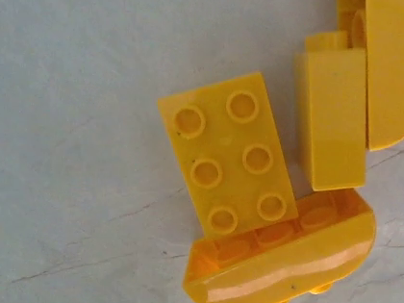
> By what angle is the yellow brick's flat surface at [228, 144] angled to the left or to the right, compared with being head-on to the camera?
4 deg to the left
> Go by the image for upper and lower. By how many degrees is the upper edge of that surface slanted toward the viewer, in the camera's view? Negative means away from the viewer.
11
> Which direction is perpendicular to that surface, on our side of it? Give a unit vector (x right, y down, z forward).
(-0.14, 0.21, -0.97)
